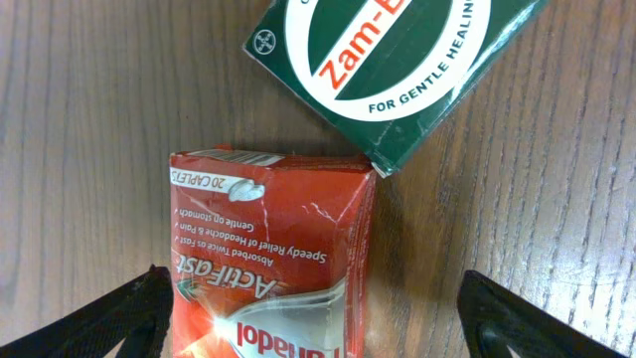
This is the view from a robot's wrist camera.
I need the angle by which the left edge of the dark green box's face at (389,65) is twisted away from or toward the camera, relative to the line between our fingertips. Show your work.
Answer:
Normal (right, down, forward): (-0.33, 0.13, -0.93)
Line between the fingertips: (1.00, 0.01, 0.00)
Result: away from the camera by 20°
